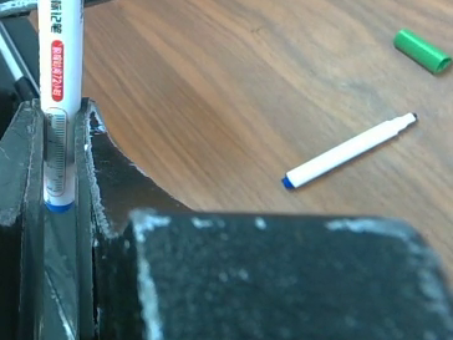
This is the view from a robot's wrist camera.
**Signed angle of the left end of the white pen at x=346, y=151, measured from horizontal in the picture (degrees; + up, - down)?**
-28

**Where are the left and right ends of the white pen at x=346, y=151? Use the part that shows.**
x=284, y=185 and x=415, y=115

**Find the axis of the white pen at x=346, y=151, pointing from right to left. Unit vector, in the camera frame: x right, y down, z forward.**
[-0.86, 0.50, 0.12]

